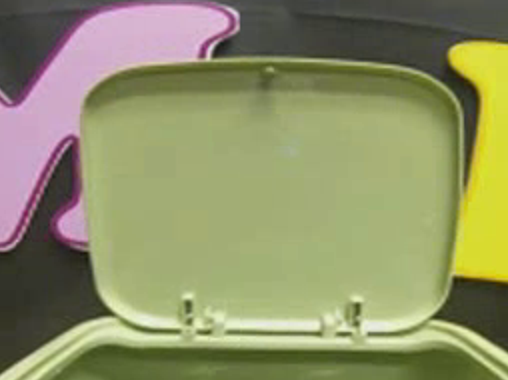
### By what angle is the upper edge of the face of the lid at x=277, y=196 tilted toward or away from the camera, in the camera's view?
toward the camera by 4°

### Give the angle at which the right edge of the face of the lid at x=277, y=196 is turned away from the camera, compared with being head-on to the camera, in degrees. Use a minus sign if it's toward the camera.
3

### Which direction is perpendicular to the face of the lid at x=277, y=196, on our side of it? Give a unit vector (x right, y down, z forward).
x=0.02, y=0.05, z=-1.00

